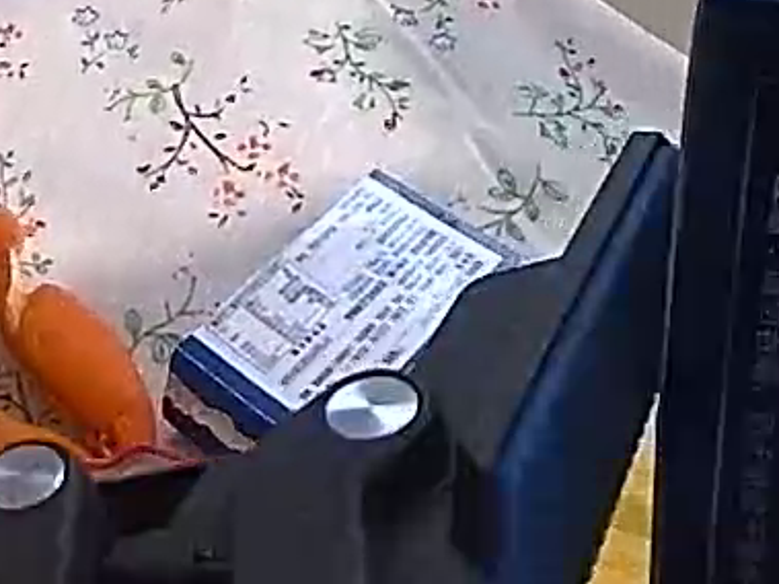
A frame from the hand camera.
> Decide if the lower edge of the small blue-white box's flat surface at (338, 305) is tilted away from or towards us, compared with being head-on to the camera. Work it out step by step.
Normal (right, down, forward): (-0.09, -0.62, -0.78)
Result: Towards.
